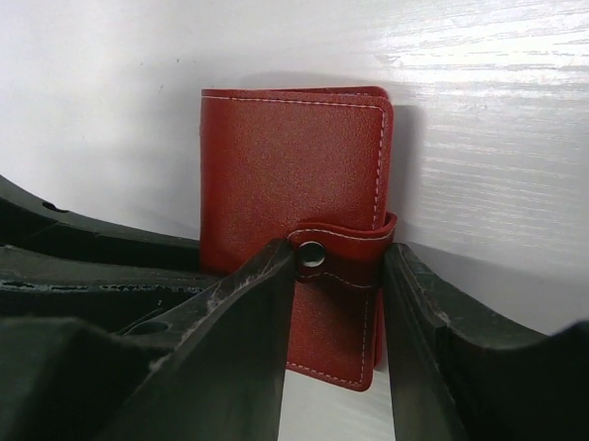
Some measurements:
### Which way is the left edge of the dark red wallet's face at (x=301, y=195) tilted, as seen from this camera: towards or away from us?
away from us

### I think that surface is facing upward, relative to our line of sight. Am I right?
no

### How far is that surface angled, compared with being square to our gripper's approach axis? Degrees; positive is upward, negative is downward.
37

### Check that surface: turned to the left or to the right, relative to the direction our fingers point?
to the left

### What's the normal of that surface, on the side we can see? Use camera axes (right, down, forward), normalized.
x=-0.45, y=0.24, z=-0.86

